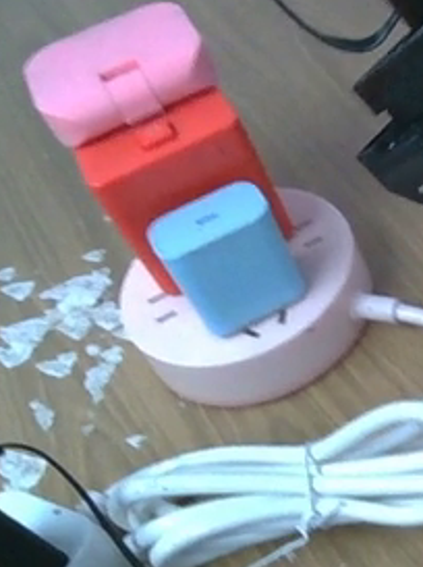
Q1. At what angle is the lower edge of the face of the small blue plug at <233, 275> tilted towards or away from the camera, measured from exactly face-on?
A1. away from the camera by 32 degrees

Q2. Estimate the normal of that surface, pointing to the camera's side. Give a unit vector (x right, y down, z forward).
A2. x=0.24, y=0.53, z=-0.82

